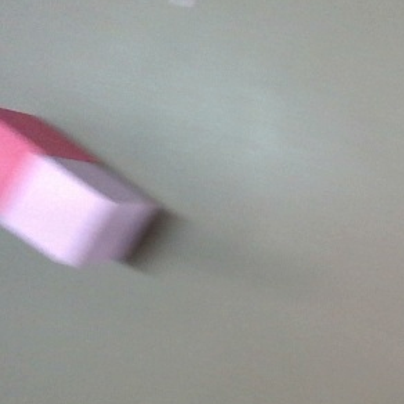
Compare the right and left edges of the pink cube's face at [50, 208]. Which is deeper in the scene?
Left
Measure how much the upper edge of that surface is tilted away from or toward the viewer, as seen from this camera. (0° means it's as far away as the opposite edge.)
Away by 1 deg
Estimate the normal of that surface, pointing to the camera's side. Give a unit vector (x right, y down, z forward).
x=-0.42, y=-0.04, z=-0.91
